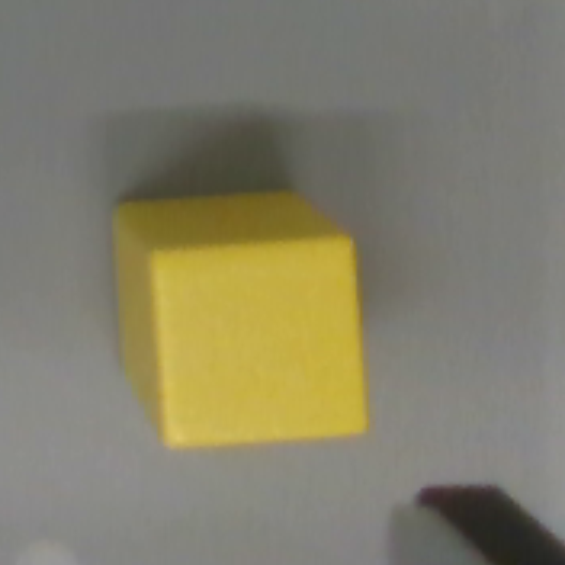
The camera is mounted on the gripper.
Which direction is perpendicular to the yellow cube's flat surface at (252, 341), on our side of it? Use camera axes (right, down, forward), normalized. x=0.27, y=0.25, z=-0.93
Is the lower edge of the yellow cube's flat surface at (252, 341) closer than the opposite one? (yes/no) no
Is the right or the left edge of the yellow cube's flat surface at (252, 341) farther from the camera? right
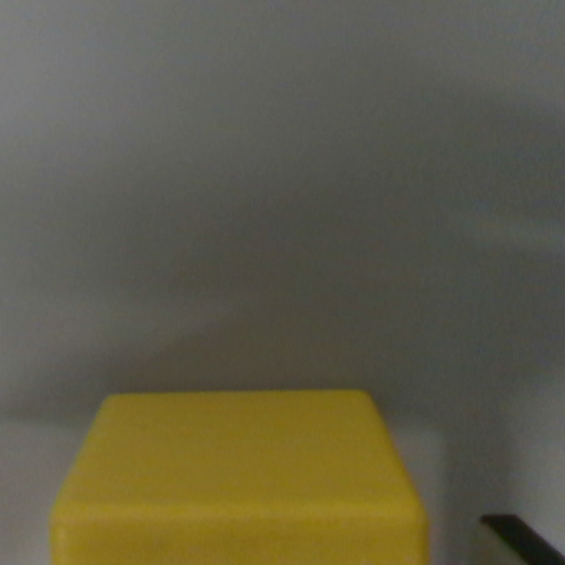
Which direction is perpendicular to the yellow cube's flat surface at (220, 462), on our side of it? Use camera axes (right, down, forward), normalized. x=-0.01, y=-0.97, z=-0.23
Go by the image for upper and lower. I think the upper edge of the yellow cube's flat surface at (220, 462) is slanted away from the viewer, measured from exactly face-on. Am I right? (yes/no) yes
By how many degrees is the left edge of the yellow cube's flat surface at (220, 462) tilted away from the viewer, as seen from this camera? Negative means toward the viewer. 3
